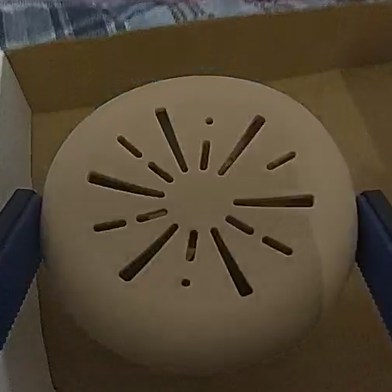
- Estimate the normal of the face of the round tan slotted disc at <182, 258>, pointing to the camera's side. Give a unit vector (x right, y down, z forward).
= [-0.01, -0.43, -0.90]
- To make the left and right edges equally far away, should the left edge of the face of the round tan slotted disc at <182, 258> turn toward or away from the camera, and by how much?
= turn it toward the camera by 2°
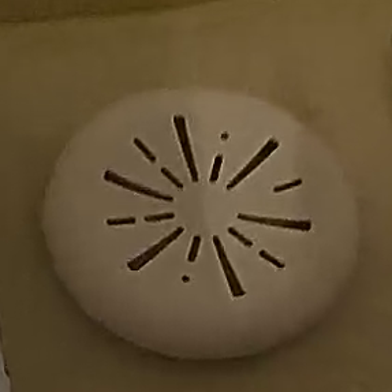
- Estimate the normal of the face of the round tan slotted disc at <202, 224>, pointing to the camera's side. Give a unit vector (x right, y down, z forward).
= [0.12, -0.37, -0.92]
